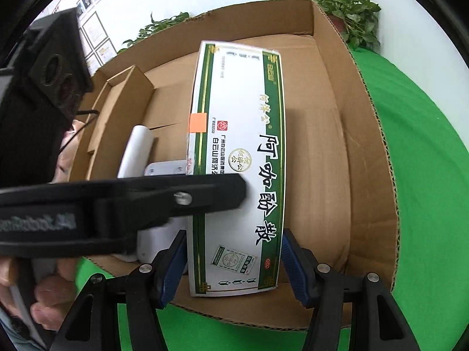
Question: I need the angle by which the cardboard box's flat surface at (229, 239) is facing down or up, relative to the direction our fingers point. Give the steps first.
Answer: Normal (right, down, forward): x=0.20, y=-0.05, z=-0.98
Fingers: x=0.00, y=-0.20, z=0.98
Result: up by 14 degrees

